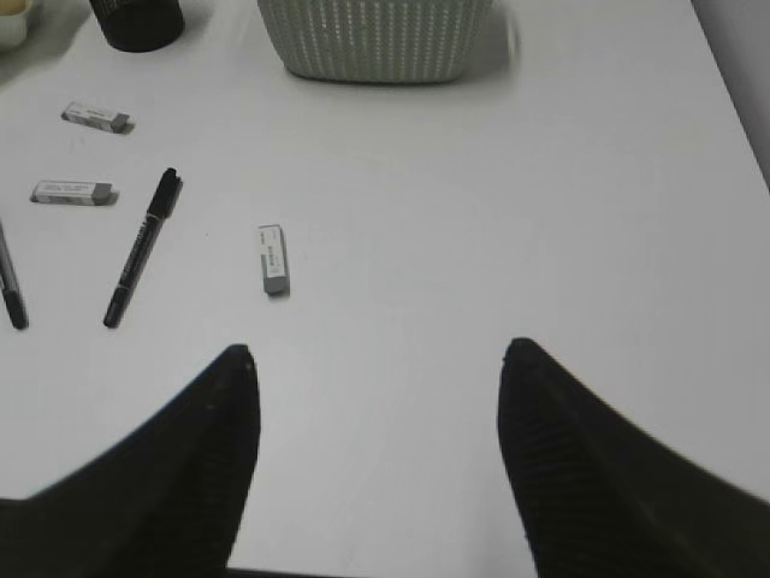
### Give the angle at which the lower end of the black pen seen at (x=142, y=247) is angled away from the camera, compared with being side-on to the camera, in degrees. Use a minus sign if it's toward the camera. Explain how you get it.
Ends: lower (x=108, y=327); upper (x=175, y=170)
Axis, upper to lower (right, down, forward): x=-0.12, y=0.85, z=-0.52
Result: -30

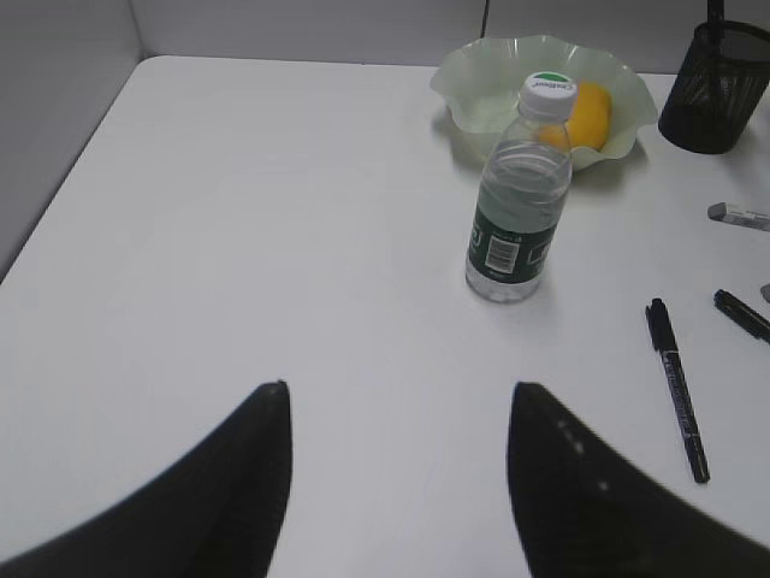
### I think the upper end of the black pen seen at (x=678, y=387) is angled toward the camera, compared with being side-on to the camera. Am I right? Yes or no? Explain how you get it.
Ends: upper (x=654, y=299); lower (x=703, y=483)
Axis, lower to upper (right, down, forward): x=0.09, y=-0.77, z=0.63
Result: No.

